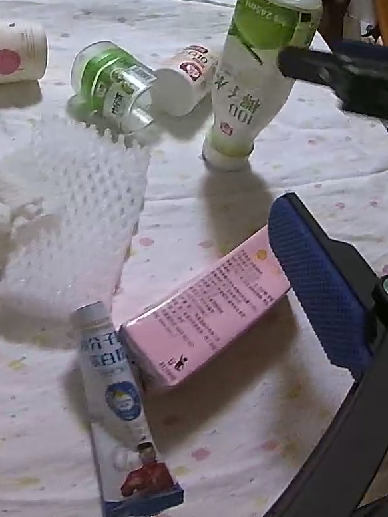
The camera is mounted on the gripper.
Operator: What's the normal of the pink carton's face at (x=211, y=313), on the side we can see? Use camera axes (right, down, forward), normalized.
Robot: x=0.31, y=-0.48, z=-0.82
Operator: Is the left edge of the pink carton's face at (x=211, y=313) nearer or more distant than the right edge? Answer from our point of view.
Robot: nearer
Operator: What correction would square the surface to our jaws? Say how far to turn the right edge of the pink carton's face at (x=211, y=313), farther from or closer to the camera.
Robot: turn it 8 degrees closer to the camera
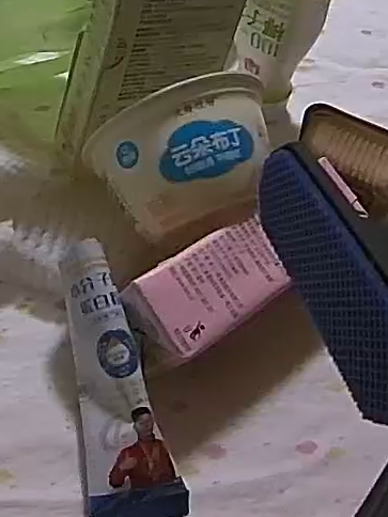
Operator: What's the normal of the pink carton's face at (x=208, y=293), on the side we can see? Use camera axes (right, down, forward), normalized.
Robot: x=0.25, y=-0.48, z=-0.84
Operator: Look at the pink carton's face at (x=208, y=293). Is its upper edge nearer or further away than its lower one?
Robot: further away
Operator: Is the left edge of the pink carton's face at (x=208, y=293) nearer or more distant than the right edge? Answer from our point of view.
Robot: nearer
